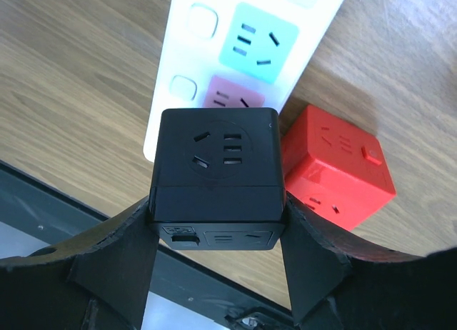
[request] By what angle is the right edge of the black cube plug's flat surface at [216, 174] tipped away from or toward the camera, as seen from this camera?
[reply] 4 degrees toward
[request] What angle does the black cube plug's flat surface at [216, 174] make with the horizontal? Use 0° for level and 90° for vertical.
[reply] 65 degrees
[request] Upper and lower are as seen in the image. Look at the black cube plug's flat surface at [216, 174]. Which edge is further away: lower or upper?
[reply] upper
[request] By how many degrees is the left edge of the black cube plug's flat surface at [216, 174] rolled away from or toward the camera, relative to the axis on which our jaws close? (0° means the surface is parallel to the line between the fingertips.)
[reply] 0 degrees
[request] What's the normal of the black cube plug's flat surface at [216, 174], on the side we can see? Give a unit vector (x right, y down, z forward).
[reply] (-0.02, -0.39, -0.92)
